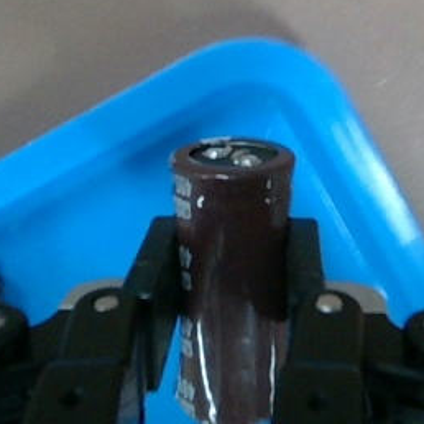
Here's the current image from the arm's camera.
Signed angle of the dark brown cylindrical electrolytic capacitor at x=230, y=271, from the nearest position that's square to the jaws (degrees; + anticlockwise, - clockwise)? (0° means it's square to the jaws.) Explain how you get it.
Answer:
Ends: lower x=235, y=423; upper x=227, y=139
Axis, upper to lower (right, down, forward): [0.04, 0.94, 0.35]
Fingers: [0.09, -0.35, 0.93]
Result: 0
